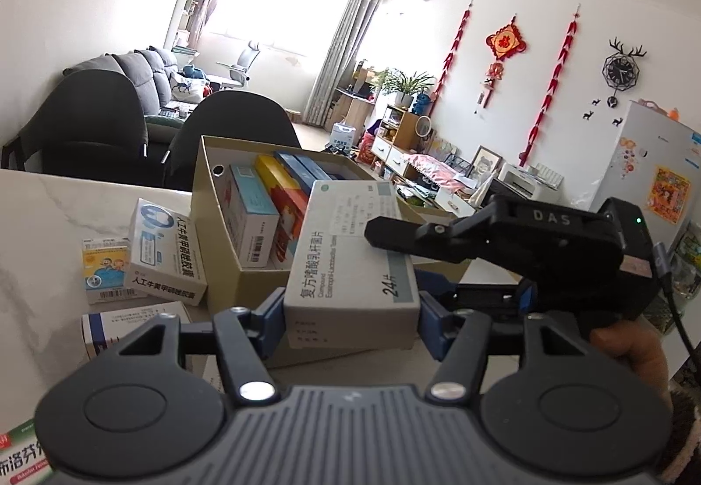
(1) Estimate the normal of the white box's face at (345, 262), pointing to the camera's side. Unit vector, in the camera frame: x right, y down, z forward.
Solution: [0.00, -0.79, -0.62]
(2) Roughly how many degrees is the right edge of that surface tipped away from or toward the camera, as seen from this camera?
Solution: Toward the camera by 1 degree
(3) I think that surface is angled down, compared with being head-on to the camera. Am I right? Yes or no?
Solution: No
